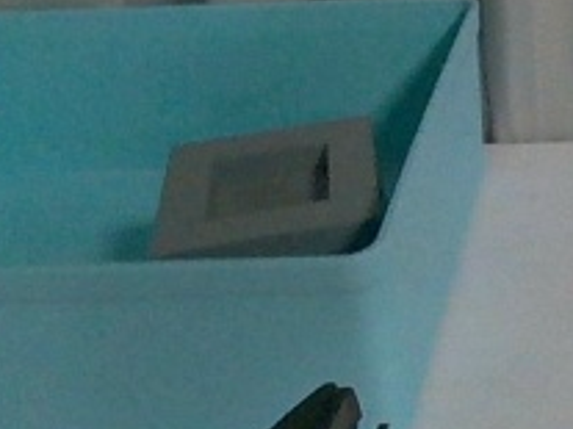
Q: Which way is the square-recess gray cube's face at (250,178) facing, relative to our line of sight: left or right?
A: left
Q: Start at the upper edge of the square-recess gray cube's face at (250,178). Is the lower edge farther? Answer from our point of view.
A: nope
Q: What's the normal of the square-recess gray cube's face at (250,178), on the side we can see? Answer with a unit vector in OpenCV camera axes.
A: x=-0.23, y=-0.80, z=-0.55
